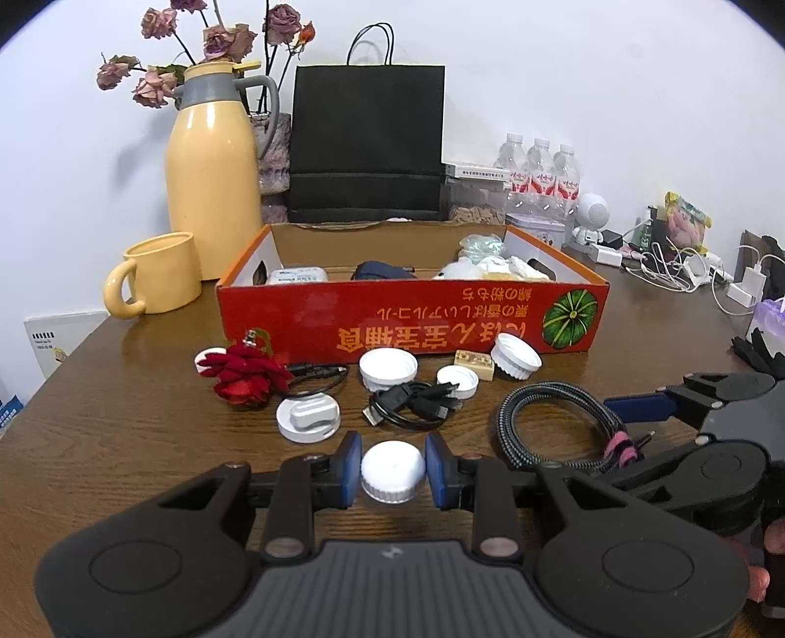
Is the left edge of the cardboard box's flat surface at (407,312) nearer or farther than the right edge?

Nearer

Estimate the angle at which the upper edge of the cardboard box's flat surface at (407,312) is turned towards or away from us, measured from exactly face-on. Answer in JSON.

{"direction": "towards", "degrees": 28}

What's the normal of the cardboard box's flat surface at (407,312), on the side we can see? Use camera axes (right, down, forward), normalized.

[0.15, 0.47, -0.87]

